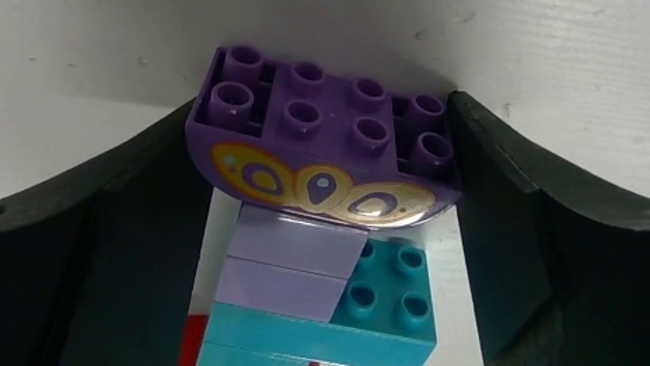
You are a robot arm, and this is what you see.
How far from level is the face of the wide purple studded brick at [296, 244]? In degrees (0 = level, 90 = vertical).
1 deg
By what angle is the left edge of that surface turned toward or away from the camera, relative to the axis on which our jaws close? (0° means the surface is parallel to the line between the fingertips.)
away from the camera by 1 deg
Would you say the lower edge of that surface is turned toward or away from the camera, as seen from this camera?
away from the camera
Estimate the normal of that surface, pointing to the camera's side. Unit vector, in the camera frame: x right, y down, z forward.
(-0.06, 0.71, -0.70)
